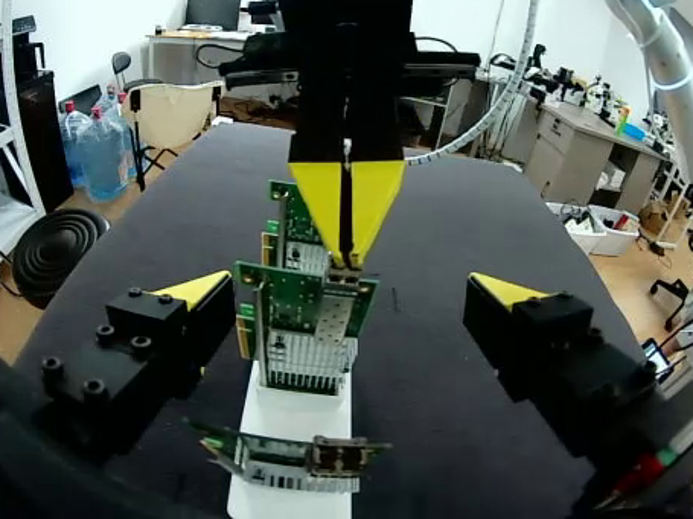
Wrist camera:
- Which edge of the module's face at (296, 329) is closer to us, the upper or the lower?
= the upper edge
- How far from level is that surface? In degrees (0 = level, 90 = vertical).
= 83 degrees
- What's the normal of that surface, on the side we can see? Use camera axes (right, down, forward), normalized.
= x=-0.04, y=0.60, z=-0.80
